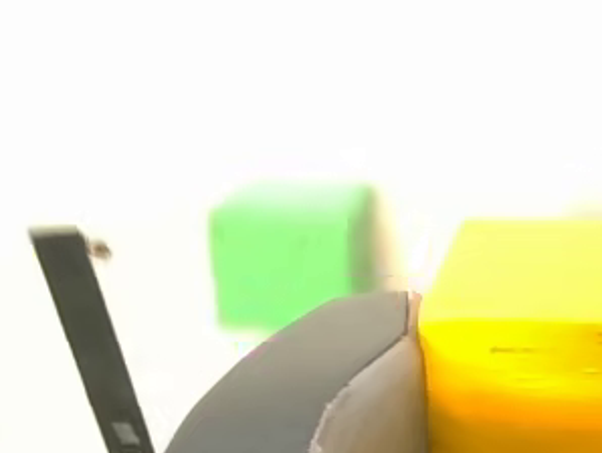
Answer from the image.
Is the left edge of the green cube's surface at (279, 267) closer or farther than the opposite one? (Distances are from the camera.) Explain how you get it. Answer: Normal (right, down, forward): x=-0.27, y=0.11, z=-0.96
Result: farther
